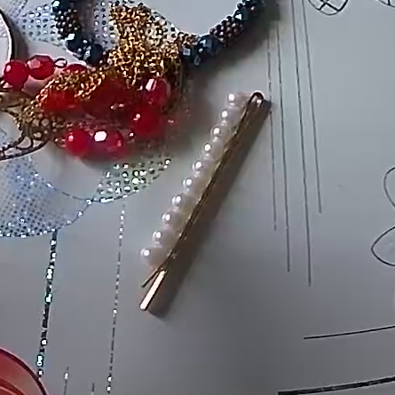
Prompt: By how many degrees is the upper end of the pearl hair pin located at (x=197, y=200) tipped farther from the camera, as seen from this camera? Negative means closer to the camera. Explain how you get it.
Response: Ends: upper (x=251, y=88); lower (x=139, y=307)
Axis, lower to upper (right, down, forward): [0.42, -0.88, 0.22]
Result: 13

